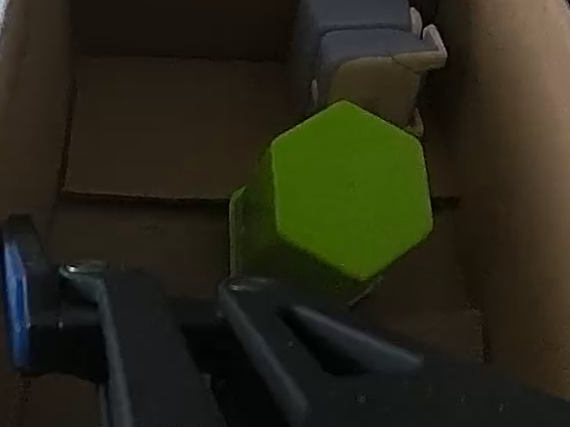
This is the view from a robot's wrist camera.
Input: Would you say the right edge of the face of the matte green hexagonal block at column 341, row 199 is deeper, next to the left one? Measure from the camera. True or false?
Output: True
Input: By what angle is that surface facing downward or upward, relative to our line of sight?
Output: Upward by 22 deg
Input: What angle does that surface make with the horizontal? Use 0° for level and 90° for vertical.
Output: 14 deg
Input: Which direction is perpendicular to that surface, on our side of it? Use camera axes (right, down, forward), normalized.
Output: (0.18, -0.35, -0.92)
